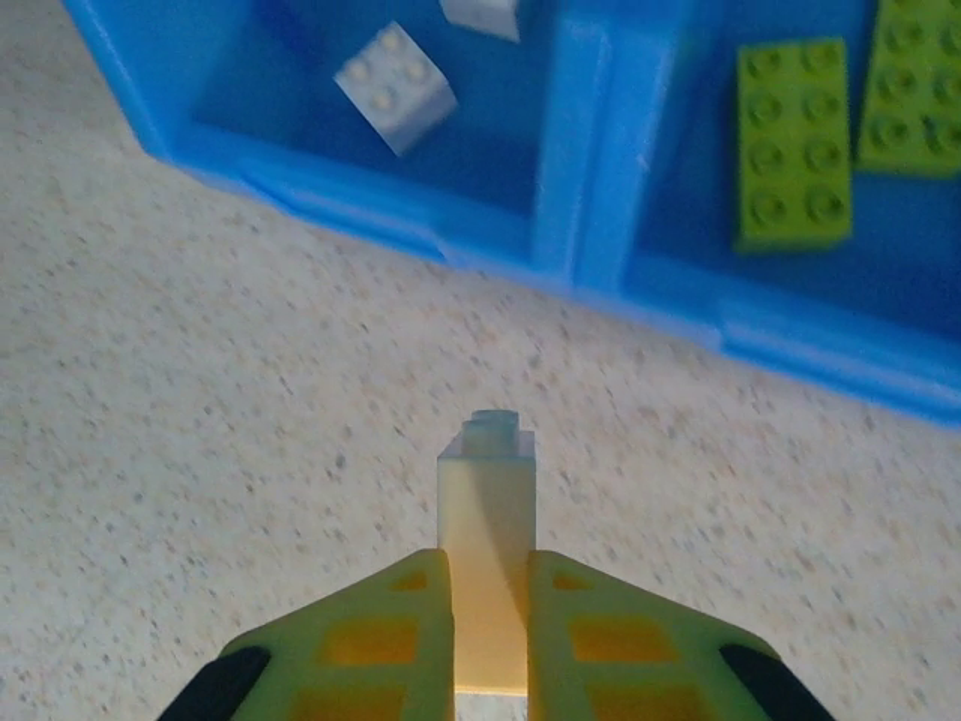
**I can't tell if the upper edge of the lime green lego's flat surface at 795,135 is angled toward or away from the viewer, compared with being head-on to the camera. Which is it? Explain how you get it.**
Normal (right, down, forward): (-0.26, -0.09, -0.96)
Result: away

